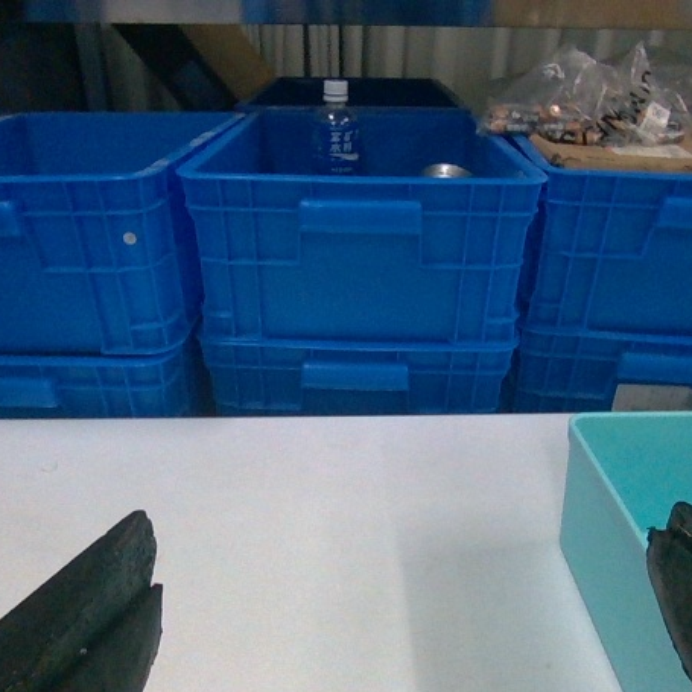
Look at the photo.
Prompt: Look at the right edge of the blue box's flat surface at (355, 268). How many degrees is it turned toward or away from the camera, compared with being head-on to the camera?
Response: toward by 1 deg

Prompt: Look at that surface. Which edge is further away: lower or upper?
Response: lower

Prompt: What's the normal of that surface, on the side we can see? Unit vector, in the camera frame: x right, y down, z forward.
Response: (-0.03, 0.50, -0.87)

